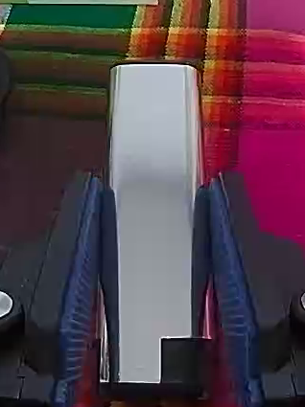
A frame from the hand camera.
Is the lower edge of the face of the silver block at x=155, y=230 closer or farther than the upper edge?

Closer

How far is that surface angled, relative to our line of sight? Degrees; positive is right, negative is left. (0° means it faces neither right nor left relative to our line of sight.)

-5

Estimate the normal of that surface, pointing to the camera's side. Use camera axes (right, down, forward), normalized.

(-0.08, -0.34, -0.94)

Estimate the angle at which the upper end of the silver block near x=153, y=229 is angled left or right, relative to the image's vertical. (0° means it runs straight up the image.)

Left by 1 degree

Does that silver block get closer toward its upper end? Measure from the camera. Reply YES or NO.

NO

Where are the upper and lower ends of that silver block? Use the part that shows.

x=150, y=63 and x=155, y=395

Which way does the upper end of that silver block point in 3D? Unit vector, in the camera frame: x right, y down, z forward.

(-0.01, -0.94, 0.33)

